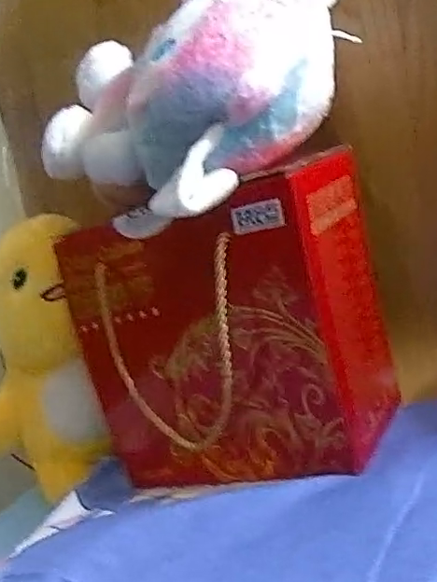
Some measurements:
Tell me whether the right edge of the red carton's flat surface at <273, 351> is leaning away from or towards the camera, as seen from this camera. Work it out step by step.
Normal (right, down, forward): (-0.47, 0.31, -0.83)
Result: Towards
